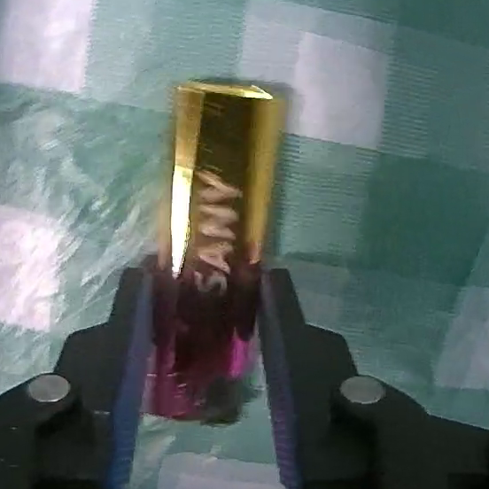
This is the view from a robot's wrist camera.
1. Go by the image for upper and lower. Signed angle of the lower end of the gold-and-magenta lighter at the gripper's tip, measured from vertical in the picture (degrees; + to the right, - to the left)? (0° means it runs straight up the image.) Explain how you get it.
Ends: lower (198, 421); upper (228, 82)
Result: -5
